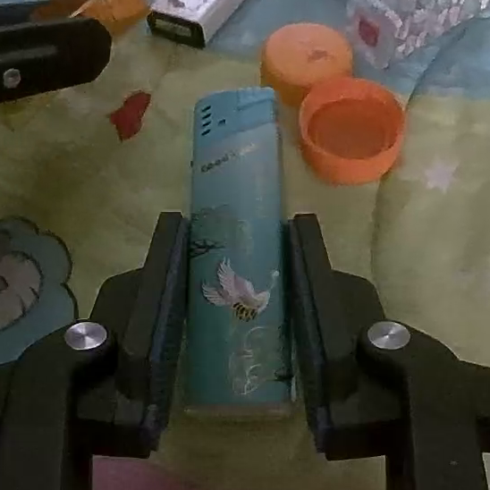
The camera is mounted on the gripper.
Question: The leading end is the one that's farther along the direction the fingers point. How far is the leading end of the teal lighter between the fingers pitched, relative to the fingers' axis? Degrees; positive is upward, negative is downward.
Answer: 35

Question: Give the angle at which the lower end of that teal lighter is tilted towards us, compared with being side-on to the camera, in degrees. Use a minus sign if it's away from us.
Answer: 26

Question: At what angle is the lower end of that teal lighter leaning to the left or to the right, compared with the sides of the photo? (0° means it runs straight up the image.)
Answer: 1 deg to the right

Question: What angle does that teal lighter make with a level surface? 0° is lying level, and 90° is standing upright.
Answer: 3 deg

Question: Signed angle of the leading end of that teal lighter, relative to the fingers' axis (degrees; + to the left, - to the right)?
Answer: 2

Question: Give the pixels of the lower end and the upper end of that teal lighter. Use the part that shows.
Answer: (239, 415) and (232, 88)

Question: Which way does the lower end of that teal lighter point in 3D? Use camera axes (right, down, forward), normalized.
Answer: (0.03, 0.91, -0.41)

